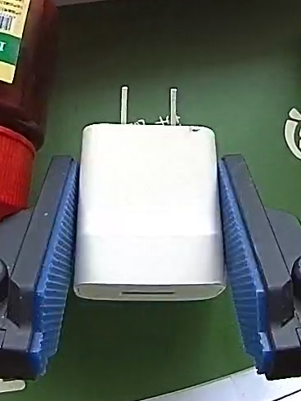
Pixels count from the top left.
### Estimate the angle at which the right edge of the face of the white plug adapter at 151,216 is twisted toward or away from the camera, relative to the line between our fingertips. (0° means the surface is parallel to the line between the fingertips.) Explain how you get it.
Normal (right, down, forward): (0.06, -0.32, -0.94)
Line between the fingertips: (1.00, 0.00, 0.03)
Result: 2° away

